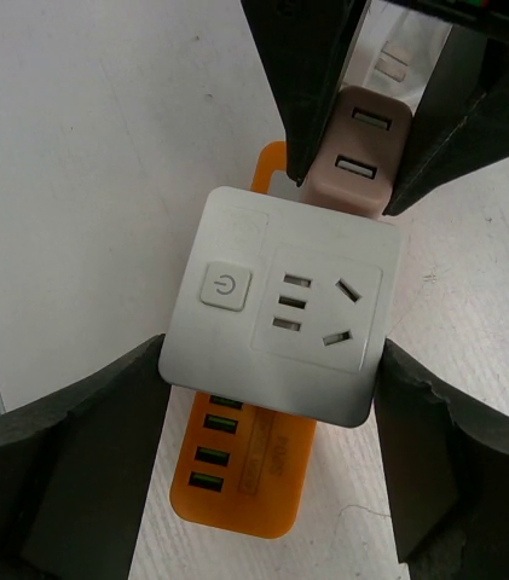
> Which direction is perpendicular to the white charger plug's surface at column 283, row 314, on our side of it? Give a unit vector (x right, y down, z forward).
x=-0.05, y=-0.21, z=-0.98
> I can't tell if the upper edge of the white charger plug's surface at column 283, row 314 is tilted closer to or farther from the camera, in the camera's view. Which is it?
Farther
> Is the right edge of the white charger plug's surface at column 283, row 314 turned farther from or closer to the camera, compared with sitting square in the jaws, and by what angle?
Farther by 1°
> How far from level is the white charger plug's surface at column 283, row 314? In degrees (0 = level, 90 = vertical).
3°
